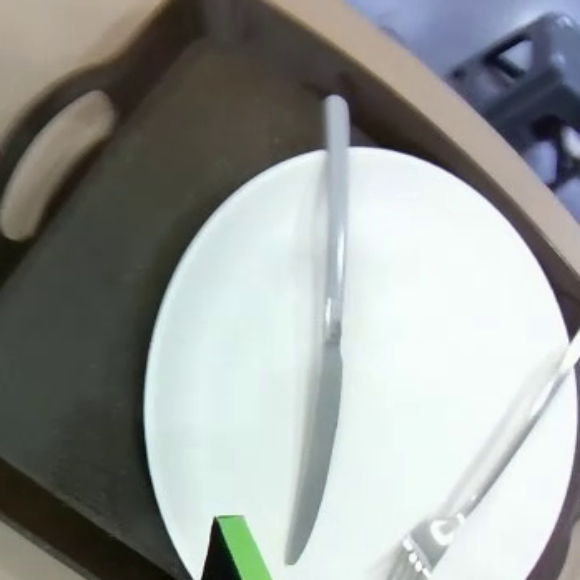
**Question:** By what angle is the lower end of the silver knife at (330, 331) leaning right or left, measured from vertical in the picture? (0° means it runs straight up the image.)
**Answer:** 5 deg left.

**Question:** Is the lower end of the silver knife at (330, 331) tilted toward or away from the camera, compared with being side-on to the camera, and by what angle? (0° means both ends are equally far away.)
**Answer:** 7 deg toward.

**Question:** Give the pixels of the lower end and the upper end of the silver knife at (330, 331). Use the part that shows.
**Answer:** (296, 565) and (336, 95)

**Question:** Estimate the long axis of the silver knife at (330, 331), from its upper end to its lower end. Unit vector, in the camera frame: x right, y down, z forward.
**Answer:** (-0.09, 0.98, -0.17)

